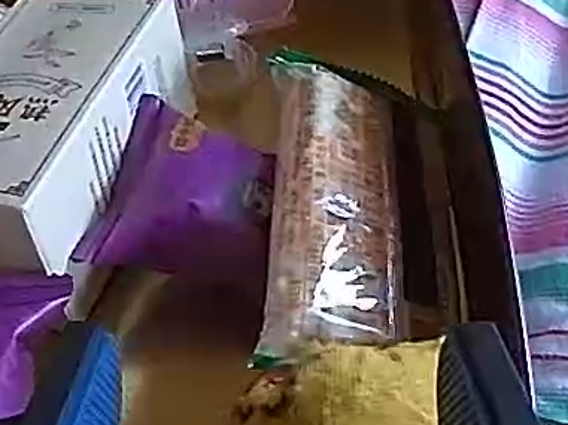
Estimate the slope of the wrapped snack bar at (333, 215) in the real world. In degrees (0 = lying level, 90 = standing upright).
1 degree
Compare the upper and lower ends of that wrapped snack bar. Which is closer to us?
the lower end
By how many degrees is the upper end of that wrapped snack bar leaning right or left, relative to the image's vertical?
0 degrees
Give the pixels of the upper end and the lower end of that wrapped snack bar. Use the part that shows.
(333, 62) and (331, 367)
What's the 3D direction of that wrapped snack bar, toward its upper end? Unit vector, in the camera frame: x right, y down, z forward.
[0.04, -0.77, 0.64]
